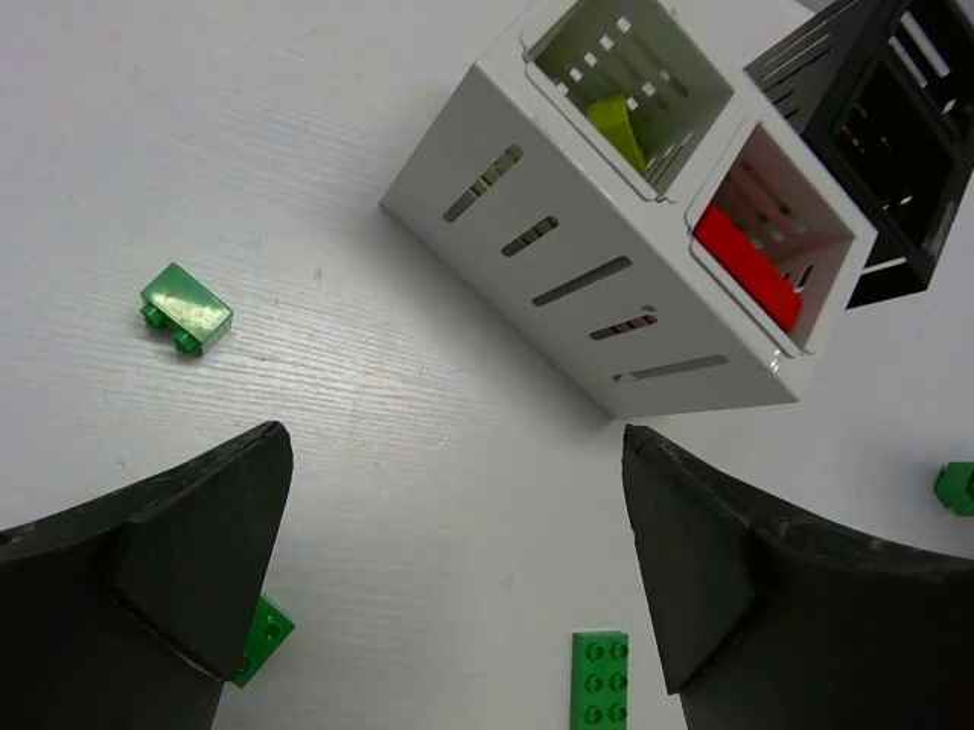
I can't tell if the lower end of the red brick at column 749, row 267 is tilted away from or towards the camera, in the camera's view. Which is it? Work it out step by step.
Ends: lower column 800, row 323; upper column 699, row 213
Axis, upper to lower (right, down, forward): x=0.73, y=0.64, z=0.24
Result: away from the camera

